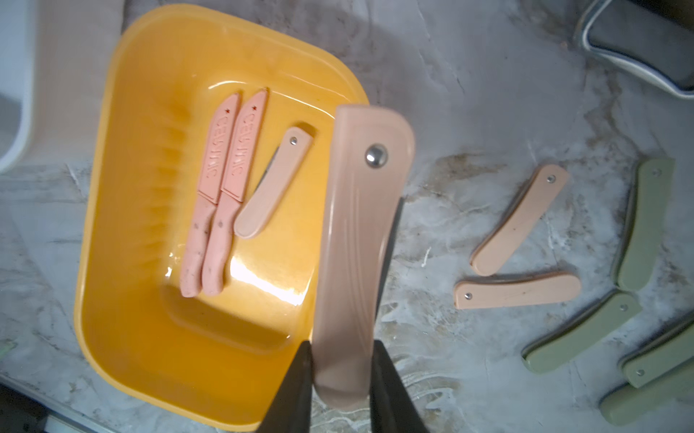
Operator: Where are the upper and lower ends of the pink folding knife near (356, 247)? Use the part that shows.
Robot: (380, 107) and (329, 406)
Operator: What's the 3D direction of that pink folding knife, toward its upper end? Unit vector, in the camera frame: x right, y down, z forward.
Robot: (0.16, -0.95, -0.28)
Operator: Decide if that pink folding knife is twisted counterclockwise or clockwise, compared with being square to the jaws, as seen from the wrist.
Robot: Clockwise.
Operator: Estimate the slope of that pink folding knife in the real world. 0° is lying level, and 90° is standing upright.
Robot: 7°.
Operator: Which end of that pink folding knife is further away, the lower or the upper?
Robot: The lower end.
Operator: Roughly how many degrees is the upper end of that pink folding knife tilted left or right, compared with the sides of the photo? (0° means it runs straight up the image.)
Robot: 10° right.
